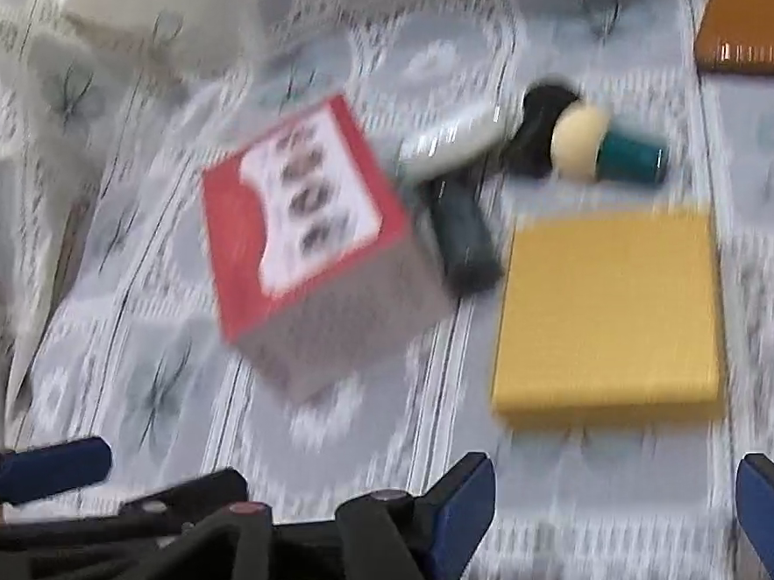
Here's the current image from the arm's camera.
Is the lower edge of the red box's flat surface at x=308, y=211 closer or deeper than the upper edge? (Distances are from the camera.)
closer
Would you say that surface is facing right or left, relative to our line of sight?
left
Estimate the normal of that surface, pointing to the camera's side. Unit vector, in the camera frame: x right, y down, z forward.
(-0.39, -0.59, -0.71)
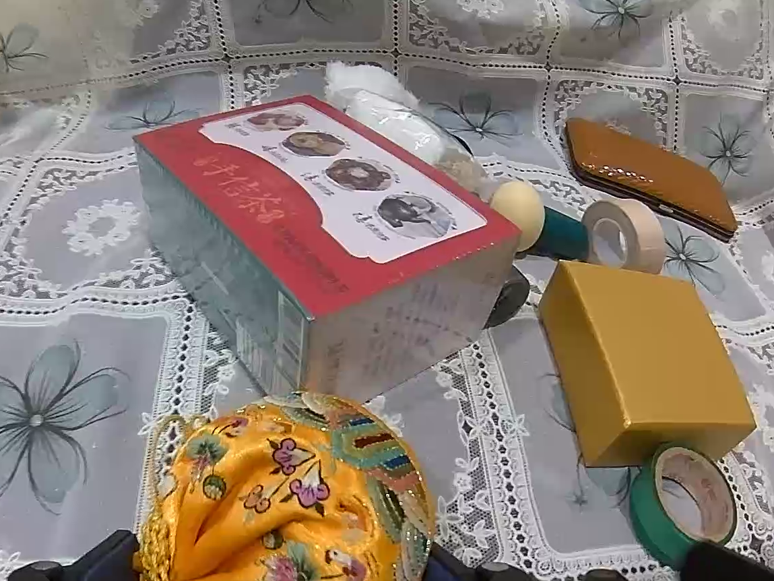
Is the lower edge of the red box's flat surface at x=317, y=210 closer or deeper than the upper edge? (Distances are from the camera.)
closer
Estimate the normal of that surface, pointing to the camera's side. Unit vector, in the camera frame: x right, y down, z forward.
(0.18, -0.72, -0.67)
